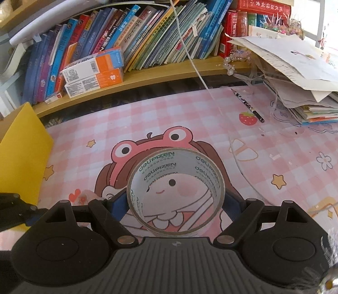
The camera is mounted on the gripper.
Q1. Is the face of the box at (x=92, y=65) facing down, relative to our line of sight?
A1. yep

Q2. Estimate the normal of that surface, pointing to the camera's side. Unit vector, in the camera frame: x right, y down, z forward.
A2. (0.20, 0.70, -0.68)

